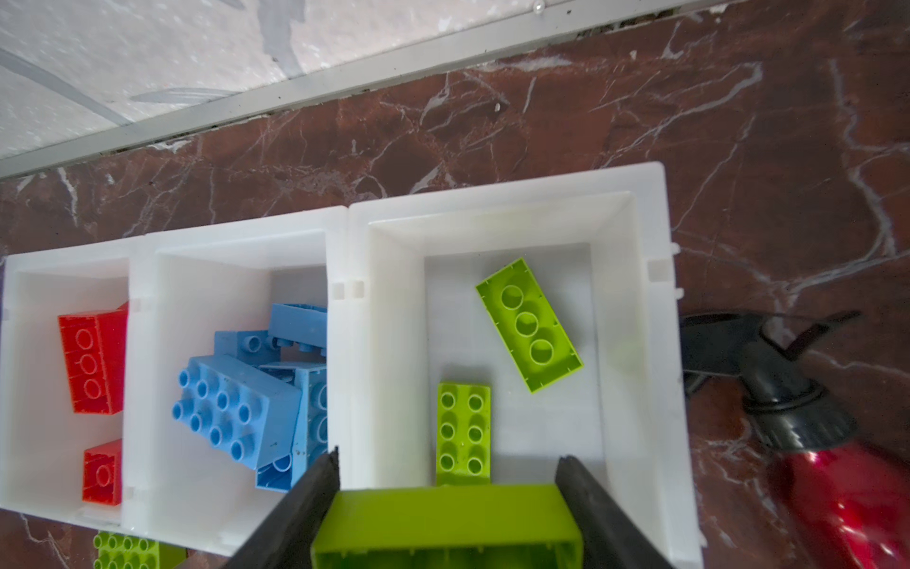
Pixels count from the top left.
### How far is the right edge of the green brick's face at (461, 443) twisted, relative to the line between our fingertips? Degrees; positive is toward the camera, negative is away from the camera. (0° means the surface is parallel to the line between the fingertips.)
13

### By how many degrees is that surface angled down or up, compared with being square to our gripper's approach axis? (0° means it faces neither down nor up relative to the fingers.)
up by 34 degrees

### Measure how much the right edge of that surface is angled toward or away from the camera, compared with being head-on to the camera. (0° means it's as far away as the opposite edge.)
toward by 10 degrees

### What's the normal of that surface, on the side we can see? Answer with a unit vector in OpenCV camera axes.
(-0.19, -0.13, -0.97)

